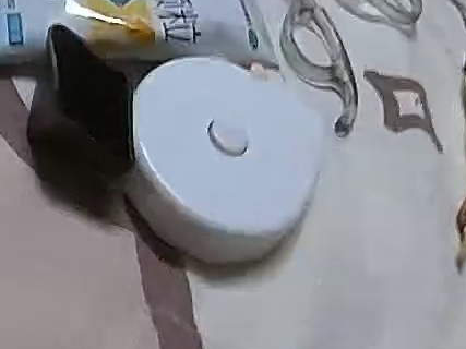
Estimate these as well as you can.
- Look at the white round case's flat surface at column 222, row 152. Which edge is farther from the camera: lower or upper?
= upper
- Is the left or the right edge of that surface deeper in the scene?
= right
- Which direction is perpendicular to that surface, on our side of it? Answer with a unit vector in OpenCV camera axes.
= x=0.40, y=-0.52, z=-0.76
